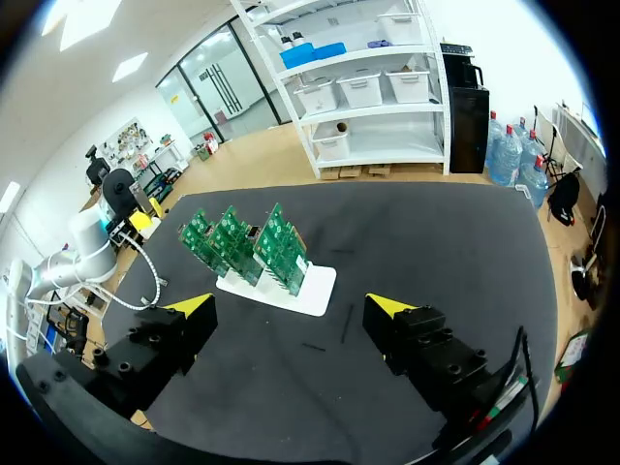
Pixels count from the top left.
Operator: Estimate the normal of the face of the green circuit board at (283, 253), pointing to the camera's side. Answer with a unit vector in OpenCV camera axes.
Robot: x=0.90, y=0.06, z=-0.43
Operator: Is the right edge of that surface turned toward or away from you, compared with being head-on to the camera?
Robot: away
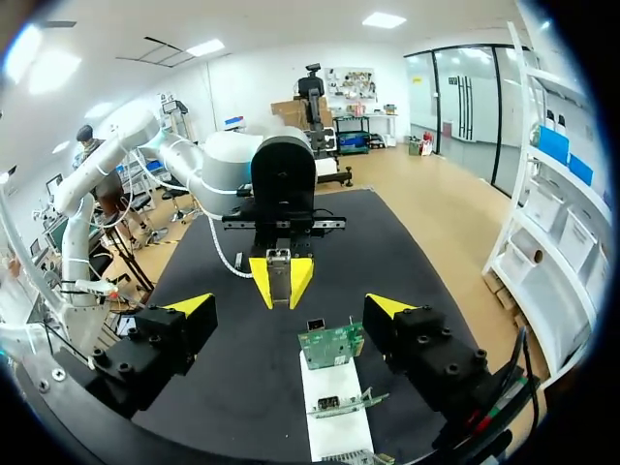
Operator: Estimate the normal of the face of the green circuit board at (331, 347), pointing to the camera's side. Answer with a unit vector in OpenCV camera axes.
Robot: x=0.16, y=0.55, z=-0.82
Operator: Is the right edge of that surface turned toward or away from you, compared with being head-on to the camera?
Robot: away
